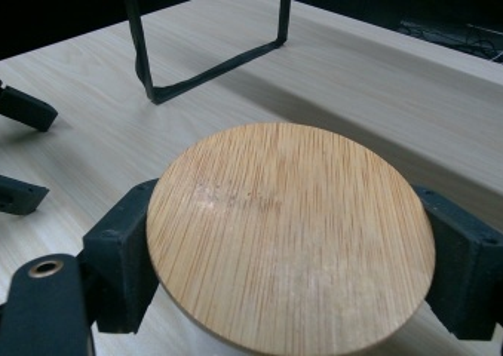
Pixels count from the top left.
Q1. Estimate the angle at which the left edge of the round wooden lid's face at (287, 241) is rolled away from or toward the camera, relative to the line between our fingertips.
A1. 2° toward the camera

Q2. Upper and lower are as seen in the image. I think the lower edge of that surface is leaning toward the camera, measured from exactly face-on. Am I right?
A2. yes

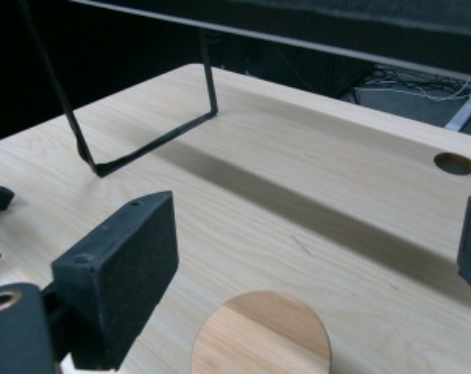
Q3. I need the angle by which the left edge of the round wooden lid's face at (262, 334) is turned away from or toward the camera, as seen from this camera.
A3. 4° away from the camera

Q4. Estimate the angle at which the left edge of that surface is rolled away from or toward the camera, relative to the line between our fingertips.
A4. 1° away from the camera

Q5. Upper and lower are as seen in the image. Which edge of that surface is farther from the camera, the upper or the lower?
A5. the upper edge

